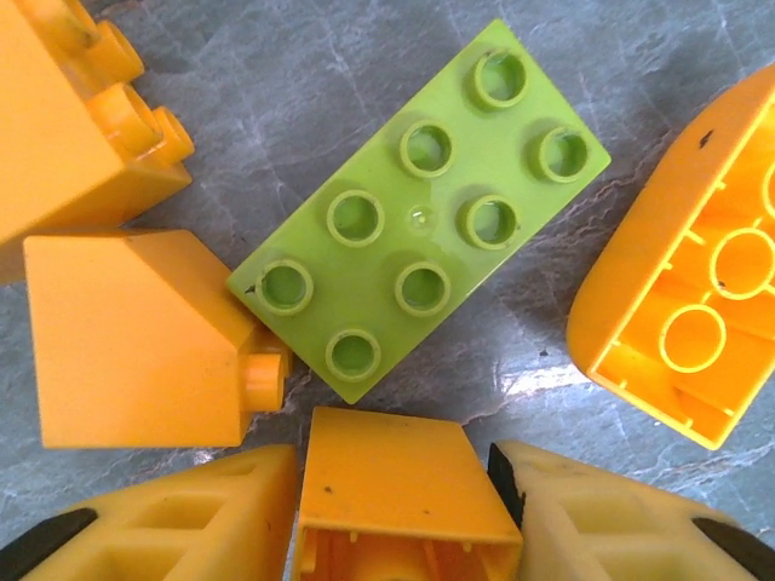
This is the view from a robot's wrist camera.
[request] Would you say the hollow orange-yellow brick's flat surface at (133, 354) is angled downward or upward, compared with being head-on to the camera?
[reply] down
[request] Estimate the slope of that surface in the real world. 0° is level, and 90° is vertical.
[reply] 3°
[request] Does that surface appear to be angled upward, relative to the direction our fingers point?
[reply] yes
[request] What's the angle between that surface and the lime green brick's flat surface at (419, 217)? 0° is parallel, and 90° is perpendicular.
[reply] 3°
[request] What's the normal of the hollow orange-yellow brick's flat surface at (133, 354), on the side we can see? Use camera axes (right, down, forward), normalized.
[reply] [0.14, 0.15, -0.98]
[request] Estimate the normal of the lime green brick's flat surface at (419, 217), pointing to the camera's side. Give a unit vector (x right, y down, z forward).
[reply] [0.09, 0.17, -0.98]
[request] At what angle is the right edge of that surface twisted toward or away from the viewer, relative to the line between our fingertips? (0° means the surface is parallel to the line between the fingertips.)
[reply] away by 6°
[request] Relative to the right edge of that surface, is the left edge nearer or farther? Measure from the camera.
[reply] nearer
